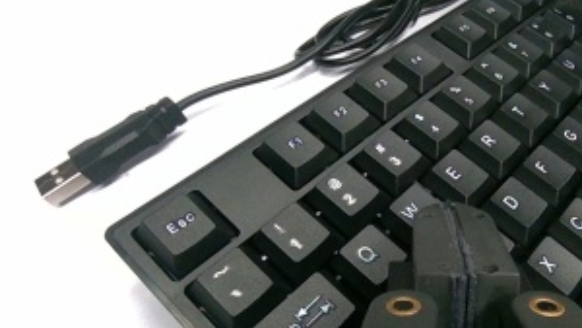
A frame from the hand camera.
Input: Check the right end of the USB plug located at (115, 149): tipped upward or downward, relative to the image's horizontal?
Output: up
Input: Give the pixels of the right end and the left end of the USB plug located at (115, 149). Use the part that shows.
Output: (178, 107) and (44, 197)
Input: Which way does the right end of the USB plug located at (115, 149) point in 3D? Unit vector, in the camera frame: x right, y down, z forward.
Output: [0.74, -0.63, 0.24]
